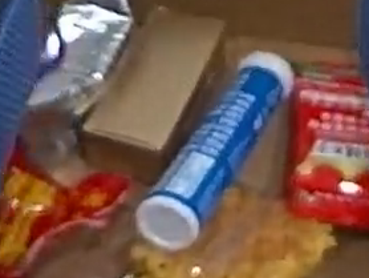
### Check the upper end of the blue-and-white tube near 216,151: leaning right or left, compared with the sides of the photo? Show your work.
Ends: upper 276,55; lower 154,245
Result: right

